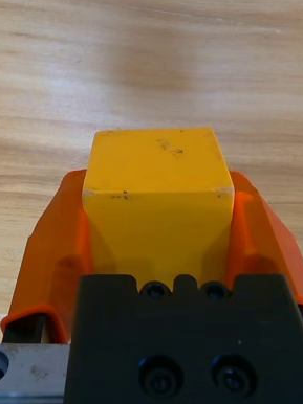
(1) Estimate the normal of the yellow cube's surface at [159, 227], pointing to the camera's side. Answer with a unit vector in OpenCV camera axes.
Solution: x=0.02, y=0.53, z=-0.85
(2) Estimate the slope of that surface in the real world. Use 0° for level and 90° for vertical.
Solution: 3 deg
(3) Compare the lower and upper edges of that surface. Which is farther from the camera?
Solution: Lower
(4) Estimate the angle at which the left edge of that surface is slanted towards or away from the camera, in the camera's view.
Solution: 2 deg towards
